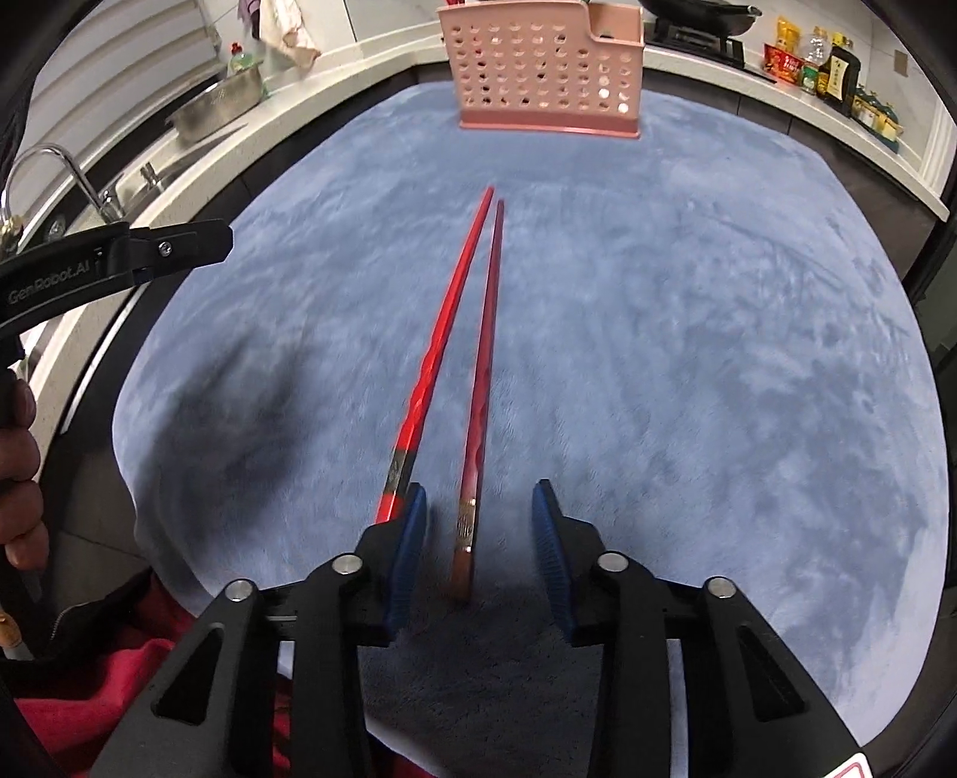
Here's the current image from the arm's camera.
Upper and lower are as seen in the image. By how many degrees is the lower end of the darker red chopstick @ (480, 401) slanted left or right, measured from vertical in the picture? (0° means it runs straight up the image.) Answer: 6° left
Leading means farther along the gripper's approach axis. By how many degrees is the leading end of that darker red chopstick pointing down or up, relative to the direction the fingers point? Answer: 48° up
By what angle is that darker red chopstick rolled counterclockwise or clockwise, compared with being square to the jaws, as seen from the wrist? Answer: 7° clockwise
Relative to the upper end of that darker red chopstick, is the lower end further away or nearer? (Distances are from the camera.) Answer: nearer
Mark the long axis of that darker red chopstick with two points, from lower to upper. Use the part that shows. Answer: (459, 603) and (501, 199)
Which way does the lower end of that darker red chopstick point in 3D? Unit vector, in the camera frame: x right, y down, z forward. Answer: x=-0.09, y=0.87, z=-0.49
